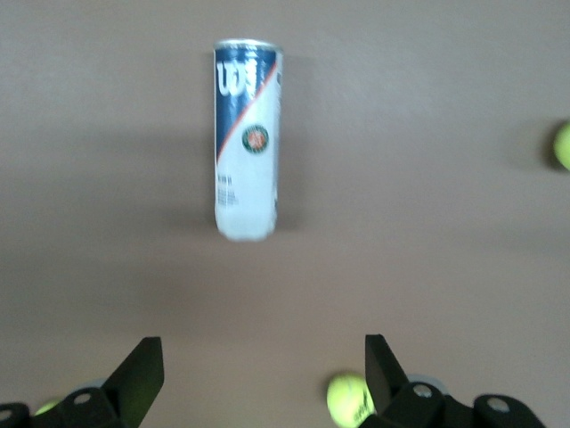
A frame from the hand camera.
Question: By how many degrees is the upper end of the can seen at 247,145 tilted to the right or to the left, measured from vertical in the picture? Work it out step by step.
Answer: Ends: upper 249,39; lower 245,240
Result: to the right by 1°

